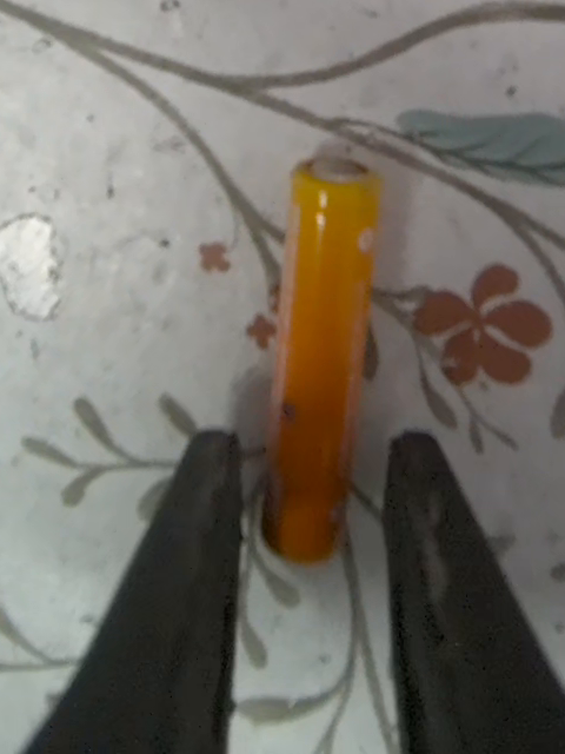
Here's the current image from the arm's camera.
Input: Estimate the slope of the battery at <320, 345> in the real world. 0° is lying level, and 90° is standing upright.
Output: 2 degrees.
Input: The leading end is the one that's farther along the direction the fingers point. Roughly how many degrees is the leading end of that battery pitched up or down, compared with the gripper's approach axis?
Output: 73 degrees up.
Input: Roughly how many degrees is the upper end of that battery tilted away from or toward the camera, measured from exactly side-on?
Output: 31 degrees toward the camera.
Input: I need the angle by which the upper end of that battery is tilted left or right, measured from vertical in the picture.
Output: 5 degrees right.
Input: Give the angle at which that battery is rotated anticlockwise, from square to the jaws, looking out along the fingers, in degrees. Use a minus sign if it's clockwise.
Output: -6
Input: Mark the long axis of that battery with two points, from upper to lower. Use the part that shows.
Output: <338, 158> and <300, 563>
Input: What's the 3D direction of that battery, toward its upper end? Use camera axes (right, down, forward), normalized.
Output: [0.08, -0.84, -0.53]
